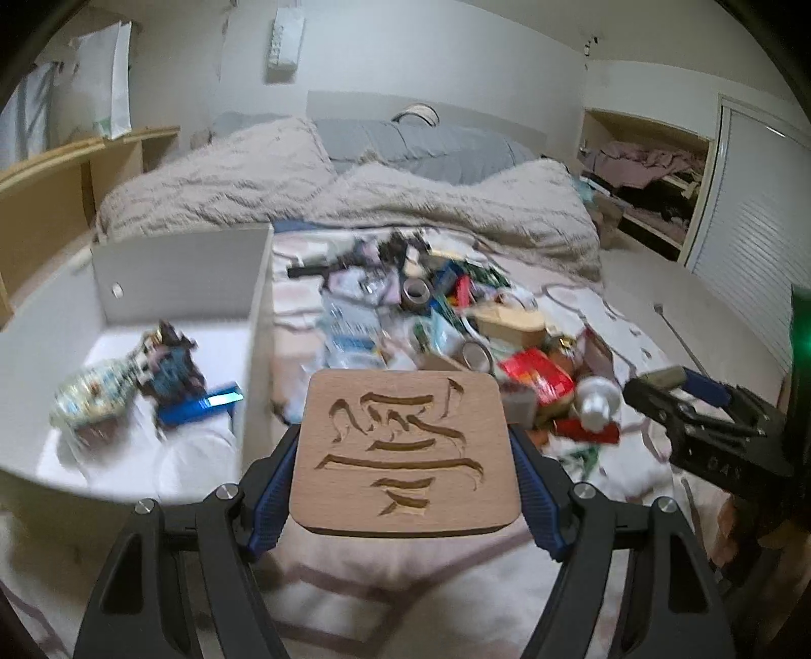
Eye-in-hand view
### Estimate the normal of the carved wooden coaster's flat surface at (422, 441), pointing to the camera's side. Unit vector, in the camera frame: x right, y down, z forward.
x=0.07, y=-0.70, z=-0.71

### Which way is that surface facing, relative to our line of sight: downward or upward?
up

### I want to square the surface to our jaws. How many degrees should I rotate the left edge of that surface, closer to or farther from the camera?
turn it farther from the camera by 3 degrees

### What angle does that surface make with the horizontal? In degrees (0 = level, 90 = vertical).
11 degrees

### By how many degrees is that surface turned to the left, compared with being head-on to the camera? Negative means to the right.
-7

